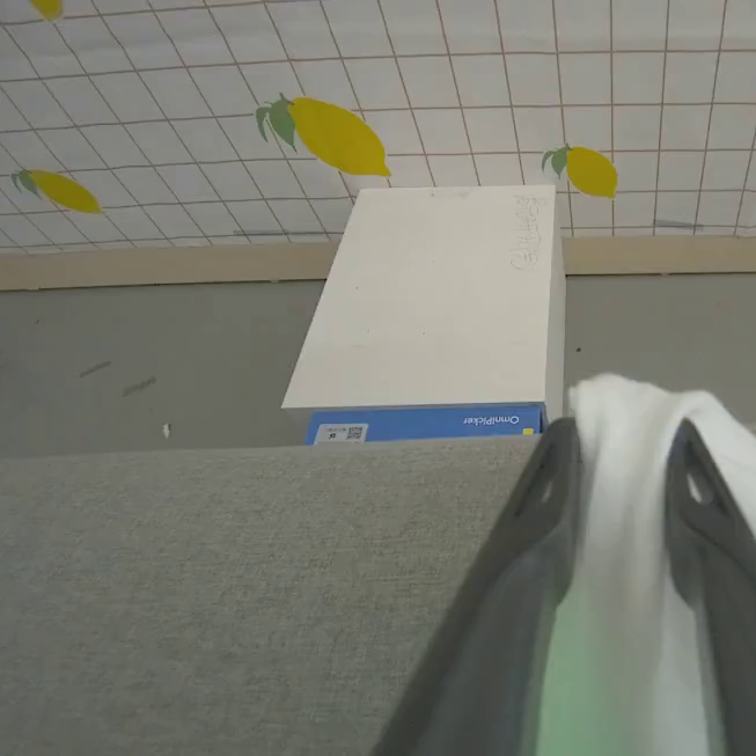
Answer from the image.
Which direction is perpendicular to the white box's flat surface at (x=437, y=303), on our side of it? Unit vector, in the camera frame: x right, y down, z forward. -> (-0.33, -0.59, -0.74)
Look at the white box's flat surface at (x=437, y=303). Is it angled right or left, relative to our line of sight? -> Left
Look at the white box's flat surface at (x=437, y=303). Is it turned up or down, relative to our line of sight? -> Up
